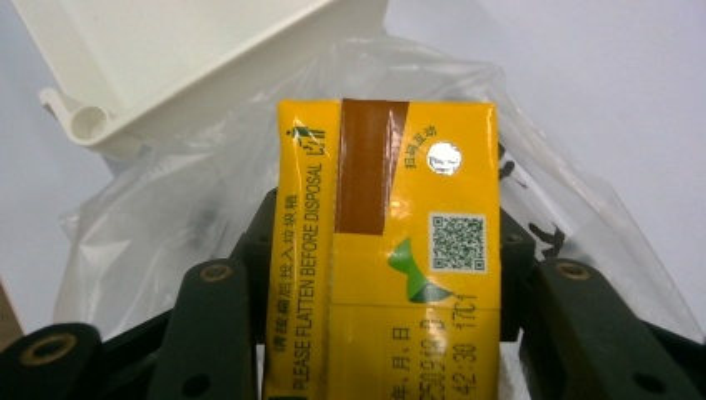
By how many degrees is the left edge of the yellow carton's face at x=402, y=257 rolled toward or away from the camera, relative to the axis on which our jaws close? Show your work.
Normal (right, down, forward): [-0.03, -0.18, -0.98]
Line between the fingertips: [1.00, 0.01, 0.01]
Result: Away from the camera by 2 deg.
